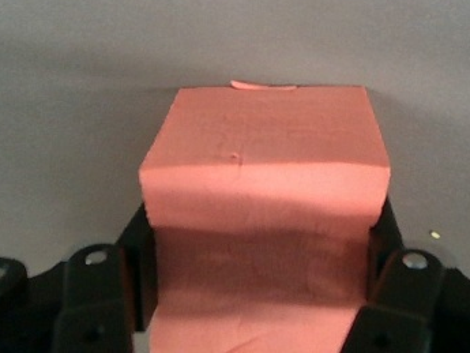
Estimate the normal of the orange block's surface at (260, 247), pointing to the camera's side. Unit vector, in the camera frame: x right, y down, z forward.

x=-0.08, y=0.47, z=-0.88

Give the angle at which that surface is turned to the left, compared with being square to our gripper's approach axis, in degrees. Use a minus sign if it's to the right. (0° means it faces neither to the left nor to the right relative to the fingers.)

-2

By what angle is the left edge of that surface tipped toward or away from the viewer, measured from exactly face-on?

2° away

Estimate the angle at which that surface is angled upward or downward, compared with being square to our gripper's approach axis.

8° down

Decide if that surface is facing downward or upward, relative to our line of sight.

down

